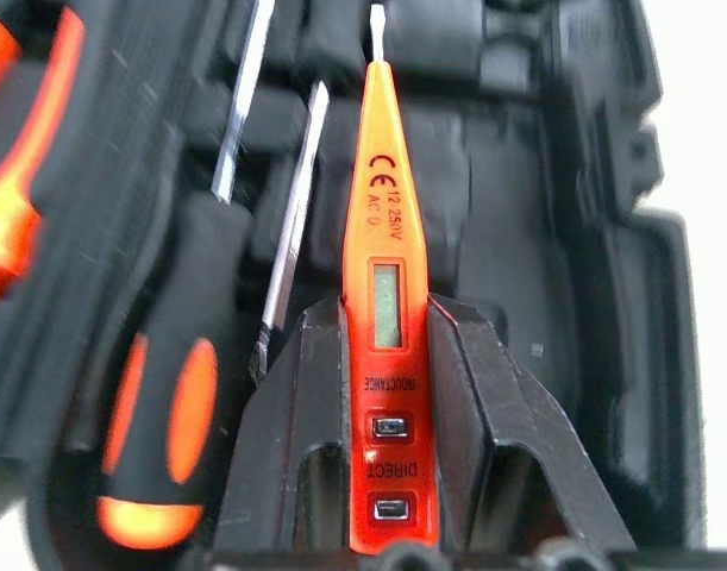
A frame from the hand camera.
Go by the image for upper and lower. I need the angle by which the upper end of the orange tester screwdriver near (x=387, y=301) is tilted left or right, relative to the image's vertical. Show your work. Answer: Ends: upper (x=379, y=57); lower (x=394, y=553)
Result: Left by 2°.
